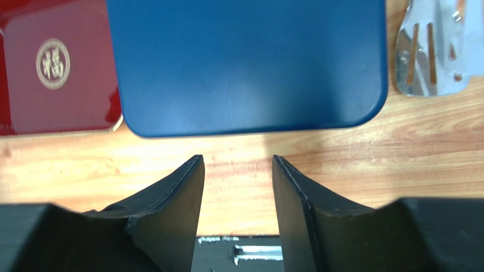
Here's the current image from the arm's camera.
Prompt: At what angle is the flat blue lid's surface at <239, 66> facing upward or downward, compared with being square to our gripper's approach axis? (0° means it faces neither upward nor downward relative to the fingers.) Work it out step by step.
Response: Normal (right, down, forward): [-0.27, 0.13, -0.95]
Fingers: [-0.01, -0.77, 0.63]
Result: Up by 43°.

